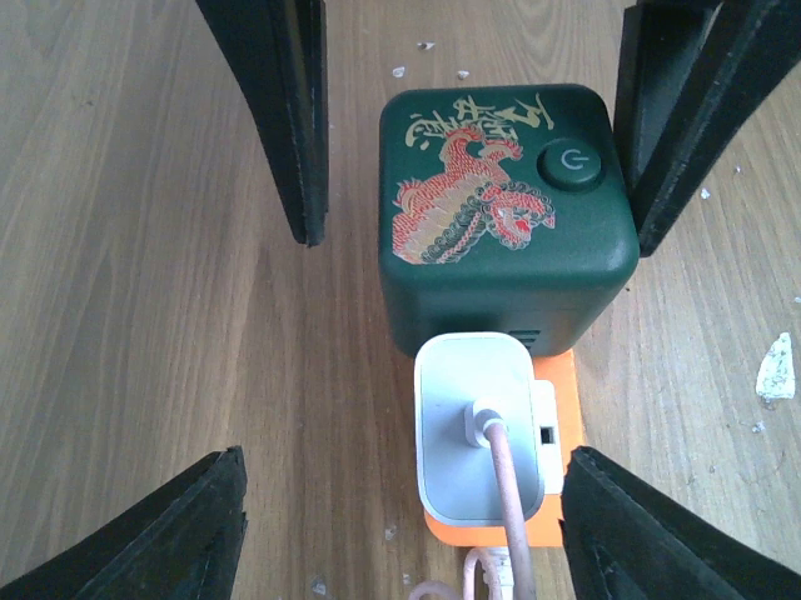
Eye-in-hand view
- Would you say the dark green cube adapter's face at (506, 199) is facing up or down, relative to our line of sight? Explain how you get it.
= Normal (right, down, forward): x=-0.04, y=-0.39, z=-0.92
Result: up
